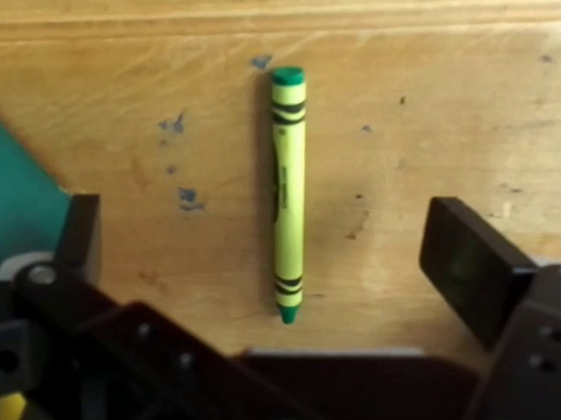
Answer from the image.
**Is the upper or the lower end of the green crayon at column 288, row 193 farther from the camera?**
The lower end

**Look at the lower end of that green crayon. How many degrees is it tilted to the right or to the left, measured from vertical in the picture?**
0°

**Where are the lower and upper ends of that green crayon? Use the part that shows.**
column 288, row 324 and column 289, row 66

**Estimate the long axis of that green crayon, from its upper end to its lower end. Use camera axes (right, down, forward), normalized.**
(-0.01, 0.83, 0.56)

